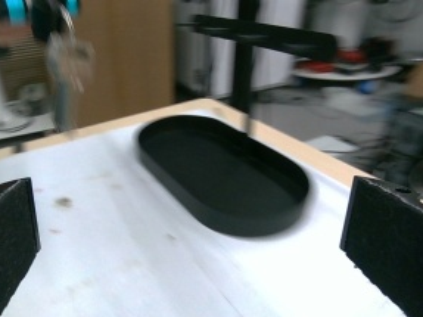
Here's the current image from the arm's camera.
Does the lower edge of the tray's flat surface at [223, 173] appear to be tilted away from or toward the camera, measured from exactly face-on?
toward the camera

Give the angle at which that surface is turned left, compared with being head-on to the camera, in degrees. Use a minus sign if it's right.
-6

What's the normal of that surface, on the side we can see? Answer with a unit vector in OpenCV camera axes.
x=0.03, y=-0.86, z=-0.51

